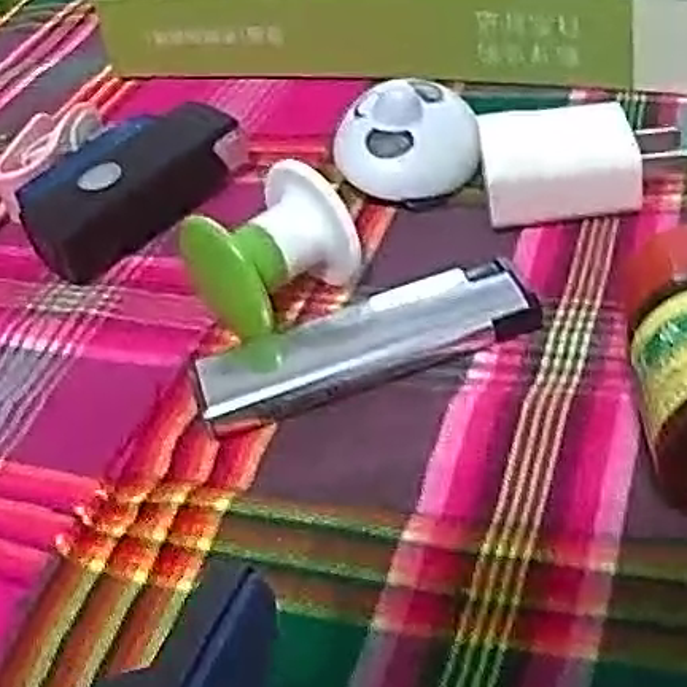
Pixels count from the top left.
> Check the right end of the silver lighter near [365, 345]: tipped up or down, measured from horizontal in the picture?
Up
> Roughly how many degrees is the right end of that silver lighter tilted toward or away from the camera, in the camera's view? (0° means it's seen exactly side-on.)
7° away
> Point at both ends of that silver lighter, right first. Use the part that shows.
[532, 284] and [199, 407]
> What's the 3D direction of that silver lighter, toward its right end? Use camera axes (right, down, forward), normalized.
x=0.93, y=-0.34, z=0.10
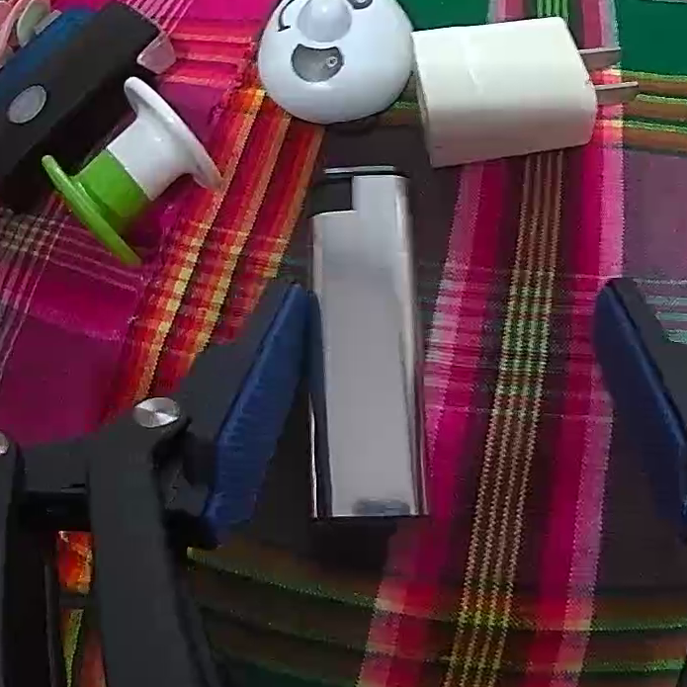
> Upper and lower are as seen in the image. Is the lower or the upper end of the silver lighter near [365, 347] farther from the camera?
Upper
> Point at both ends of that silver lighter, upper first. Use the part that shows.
[368, 173] and [366, 519]
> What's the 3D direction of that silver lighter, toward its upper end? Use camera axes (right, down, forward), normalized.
x=0.03, y=-0.96, z=0.27
